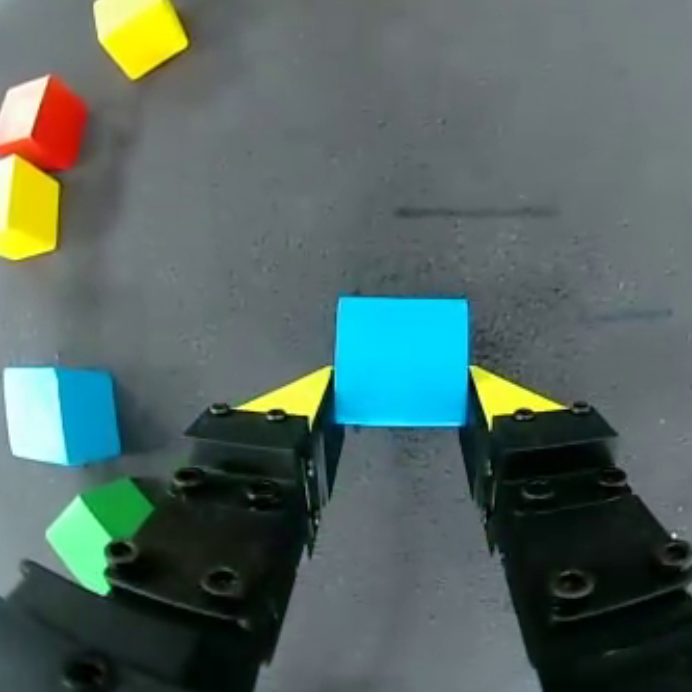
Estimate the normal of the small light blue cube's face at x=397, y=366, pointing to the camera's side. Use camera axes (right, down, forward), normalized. x=-0.12, y=-0.14, z=-0.98
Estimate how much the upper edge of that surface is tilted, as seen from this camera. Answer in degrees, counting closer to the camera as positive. -6
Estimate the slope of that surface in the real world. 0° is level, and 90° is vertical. 7°
